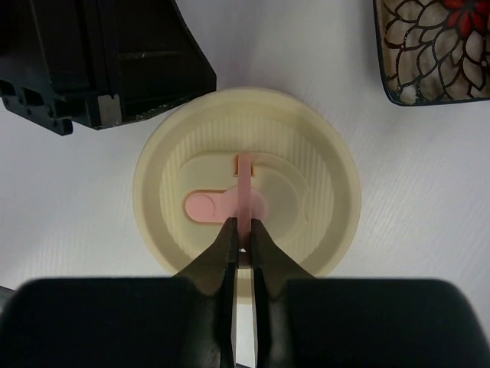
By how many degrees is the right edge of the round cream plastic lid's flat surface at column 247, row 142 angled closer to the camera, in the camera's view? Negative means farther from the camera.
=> 4
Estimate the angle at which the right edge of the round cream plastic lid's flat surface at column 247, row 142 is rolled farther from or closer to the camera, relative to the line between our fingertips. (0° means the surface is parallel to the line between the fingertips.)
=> 4° closer.
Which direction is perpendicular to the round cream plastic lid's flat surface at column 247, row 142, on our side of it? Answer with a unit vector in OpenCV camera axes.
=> [-0.08, 0.26, -0.96]
